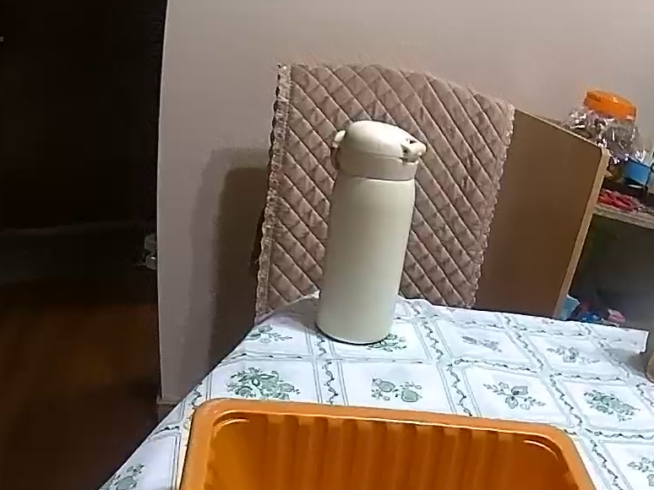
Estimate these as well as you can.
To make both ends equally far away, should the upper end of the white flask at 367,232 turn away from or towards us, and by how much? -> Turn it 18 degrees away from us
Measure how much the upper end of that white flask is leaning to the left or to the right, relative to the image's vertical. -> 7 degrees right
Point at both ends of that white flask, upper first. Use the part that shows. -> 380,122 and 354,343
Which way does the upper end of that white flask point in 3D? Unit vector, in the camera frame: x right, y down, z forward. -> x=0.07, y=-0.94, z=-0.33
